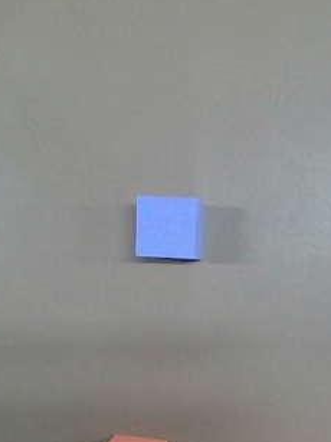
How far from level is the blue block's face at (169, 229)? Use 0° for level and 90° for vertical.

1°

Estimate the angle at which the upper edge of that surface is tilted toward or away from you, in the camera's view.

away by 1°

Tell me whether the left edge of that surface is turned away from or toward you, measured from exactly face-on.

away

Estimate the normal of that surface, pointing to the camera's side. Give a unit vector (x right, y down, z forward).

x=-0.20, y=-0.04, z=-0.98

